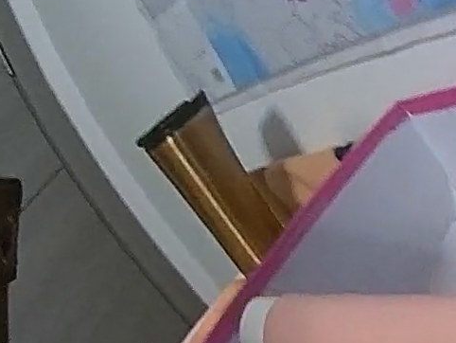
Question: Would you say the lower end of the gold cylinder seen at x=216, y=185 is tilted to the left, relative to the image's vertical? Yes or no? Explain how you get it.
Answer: Ends: lower x=267, y=257; upper x=169, y=112
Result: No

